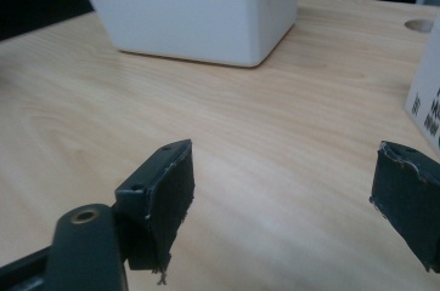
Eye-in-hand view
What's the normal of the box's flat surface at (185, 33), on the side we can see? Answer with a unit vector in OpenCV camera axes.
x=-0.46, y=0.67, z=-0.58
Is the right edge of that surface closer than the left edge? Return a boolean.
True
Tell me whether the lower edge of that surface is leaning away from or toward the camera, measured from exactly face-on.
Away from the camera.
